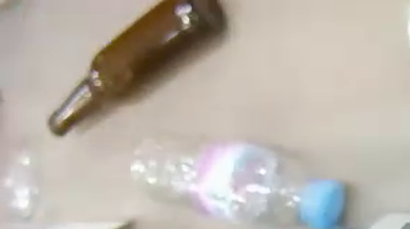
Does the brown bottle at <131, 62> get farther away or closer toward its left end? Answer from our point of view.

farther away

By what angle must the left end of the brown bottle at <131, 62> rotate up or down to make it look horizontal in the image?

turn it up by 36°

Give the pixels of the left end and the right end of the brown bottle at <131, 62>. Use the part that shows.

<49, 128> and <220, 5>

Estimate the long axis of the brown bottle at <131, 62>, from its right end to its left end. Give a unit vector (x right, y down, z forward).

x=-0.76, y=0.39, z=0.52

